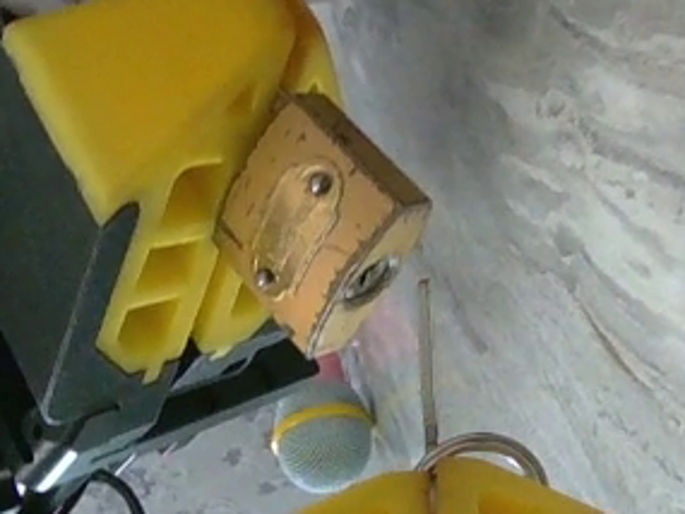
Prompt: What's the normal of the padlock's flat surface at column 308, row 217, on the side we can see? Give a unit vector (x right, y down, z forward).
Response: (-0.47, 0.09, -0.88)

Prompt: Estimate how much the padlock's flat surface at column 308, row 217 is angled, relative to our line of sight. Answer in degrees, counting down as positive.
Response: 3

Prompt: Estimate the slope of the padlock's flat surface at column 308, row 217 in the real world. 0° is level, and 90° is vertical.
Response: 54 degrees

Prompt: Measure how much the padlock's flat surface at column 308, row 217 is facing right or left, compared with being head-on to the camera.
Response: Left by 30 degrees

